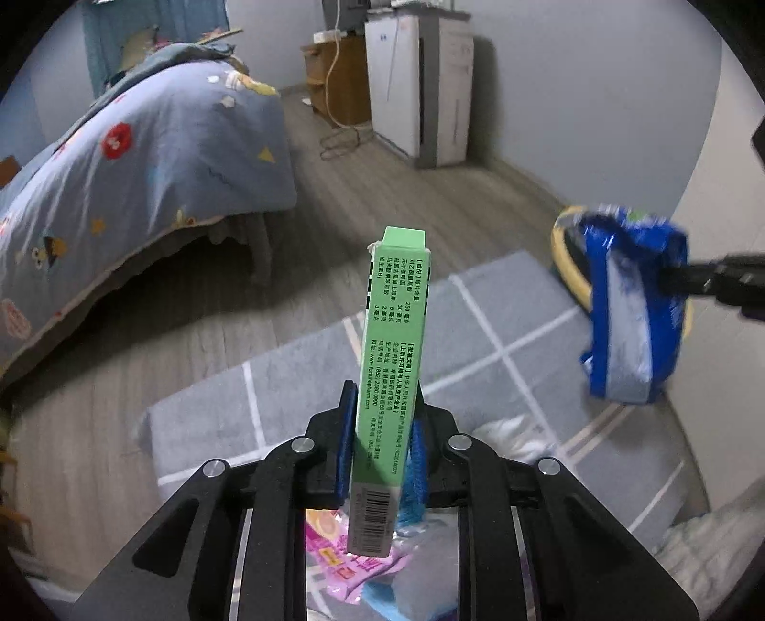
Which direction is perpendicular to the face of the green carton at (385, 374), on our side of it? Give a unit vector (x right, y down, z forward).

[-0.03, 0.01, -1.00]

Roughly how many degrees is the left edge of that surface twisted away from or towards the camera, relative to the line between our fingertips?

away from the camera by 2 deg

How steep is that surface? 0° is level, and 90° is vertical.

36 deg

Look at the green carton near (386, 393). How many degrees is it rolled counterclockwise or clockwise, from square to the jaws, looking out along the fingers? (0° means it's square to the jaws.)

clockwise by 5 deg

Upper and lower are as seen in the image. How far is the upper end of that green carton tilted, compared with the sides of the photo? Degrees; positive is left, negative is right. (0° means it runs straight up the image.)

-6

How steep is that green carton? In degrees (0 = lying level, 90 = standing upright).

38 deg

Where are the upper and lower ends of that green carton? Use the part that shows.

(403, 228) and (367, 555)

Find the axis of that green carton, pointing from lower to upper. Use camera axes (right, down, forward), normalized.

[0.10, -0.99, -0.05]

